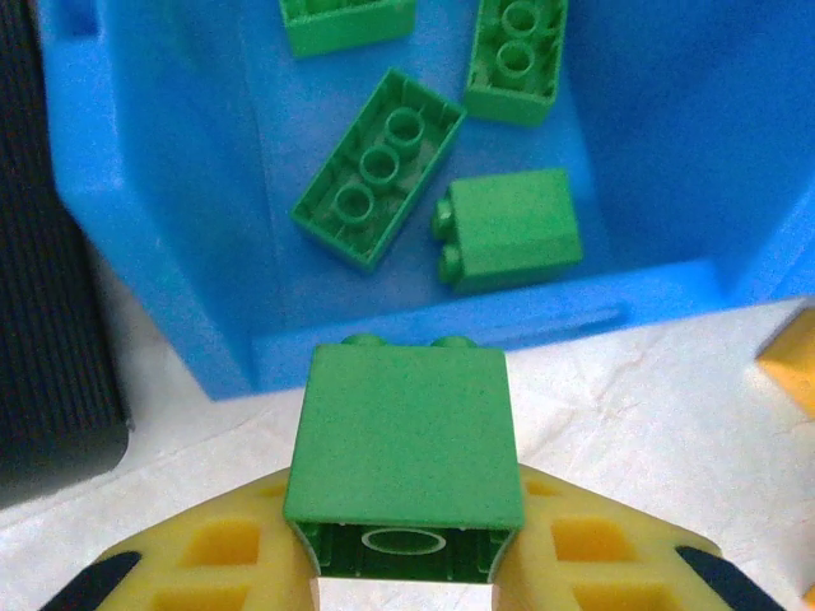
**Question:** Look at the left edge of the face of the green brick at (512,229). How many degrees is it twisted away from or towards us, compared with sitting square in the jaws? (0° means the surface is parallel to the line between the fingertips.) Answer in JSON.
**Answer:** {"direction": "towards", "degrees": 2}

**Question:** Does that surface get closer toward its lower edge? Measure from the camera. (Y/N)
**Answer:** Y

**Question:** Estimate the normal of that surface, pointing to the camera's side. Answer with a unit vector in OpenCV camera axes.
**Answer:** [0.04, -0.10, -0.99]

